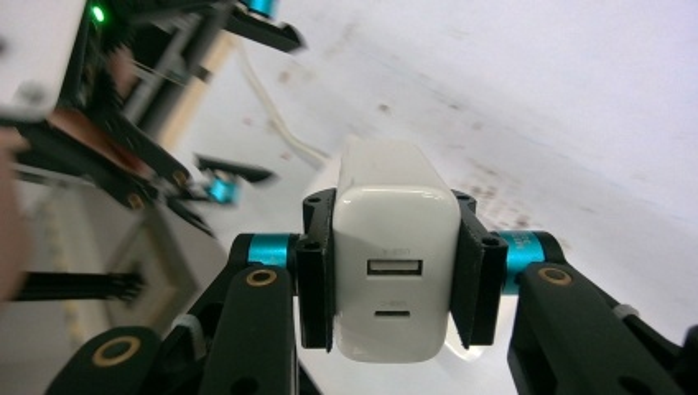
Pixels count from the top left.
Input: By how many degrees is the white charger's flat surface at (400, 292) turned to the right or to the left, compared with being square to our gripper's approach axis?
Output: 0 deg
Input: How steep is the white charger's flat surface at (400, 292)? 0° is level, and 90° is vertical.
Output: 44 deg
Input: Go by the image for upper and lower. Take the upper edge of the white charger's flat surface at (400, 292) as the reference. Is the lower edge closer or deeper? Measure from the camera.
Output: deeper
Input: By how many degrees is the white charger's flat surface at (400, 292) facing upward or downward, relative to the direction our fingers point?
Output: upward by 1 deg
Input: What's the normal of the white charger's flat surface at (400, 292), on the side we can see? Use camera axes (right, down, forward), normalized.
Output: x=0.01, y=0.30, z=-0.95
